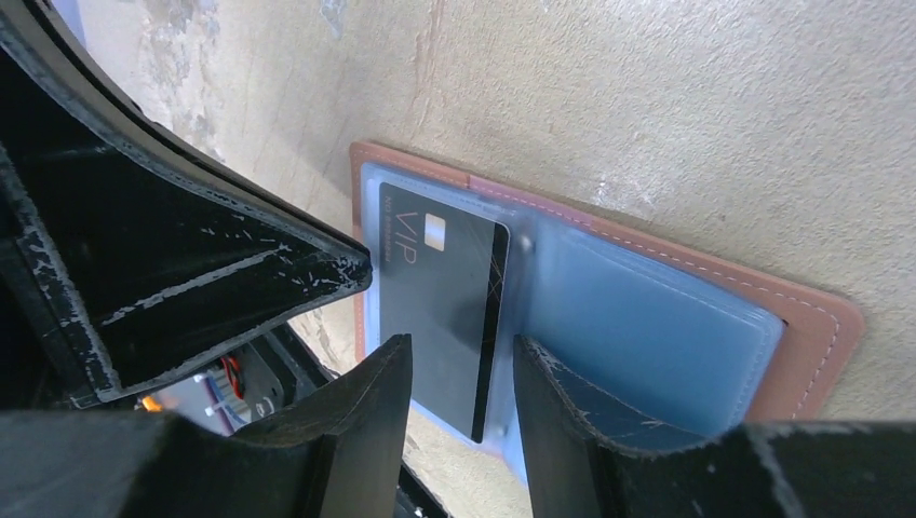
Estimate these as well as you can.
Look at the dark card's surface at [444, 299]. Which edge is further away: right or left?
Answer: left
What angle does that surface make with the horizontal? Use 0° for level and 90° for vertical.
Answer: 2 degrees
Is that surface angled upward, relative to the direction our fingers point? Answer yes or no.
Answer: yes
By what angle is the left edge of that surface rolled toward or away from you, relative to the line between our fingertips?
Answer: away by 40 degrees
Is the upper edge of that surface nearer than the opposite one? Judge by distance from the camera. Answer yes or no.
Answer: yes
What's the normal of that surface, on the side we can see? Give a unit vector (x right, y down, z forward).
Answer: [-0.65, 0.29, -0.71]
